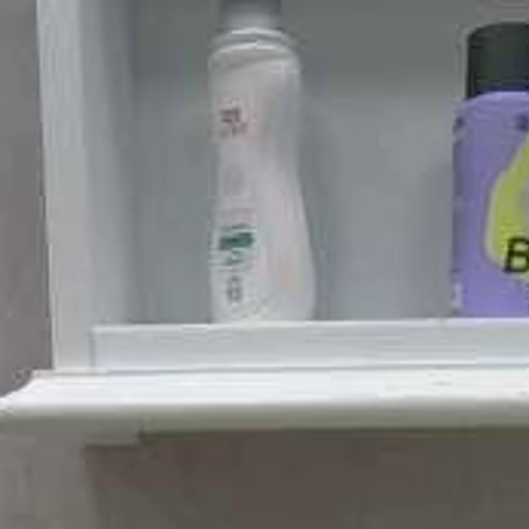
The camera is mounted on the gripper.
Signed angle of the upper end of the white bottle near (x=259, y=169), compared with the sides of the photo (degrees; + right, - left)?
-2
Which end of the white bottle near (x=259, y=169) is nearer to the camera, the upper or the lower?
Lower.
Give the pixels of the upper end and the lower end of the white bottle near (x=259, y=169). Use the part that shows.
(x=253, y=1) and (x=265, y=321)
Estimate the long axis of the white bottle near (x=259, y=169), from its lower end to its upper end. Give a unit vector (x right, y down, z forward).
[-0.03, -0.97, 0.22]
